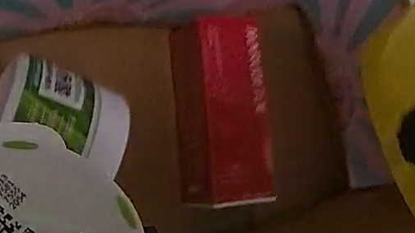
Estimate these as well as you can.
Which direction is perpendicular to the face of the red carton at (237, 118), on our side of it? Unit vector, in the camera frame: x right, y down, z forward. [0.39, -0.13, -0.91]
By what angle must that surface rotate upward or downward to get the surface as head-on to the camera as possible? turn it downward by 8°
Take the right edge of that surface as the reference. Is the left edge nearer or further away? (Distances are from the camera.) nearer
